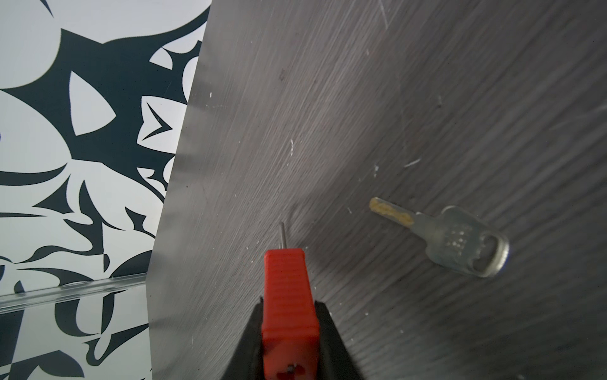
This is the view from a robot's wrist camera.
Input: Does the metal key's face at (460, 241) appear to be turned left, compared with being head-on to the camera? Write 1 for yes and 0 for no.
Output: 1
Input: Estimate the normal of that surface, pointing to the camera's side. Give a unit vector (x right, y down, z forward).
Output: x=-0.72, y=-0.05, z=-0.69
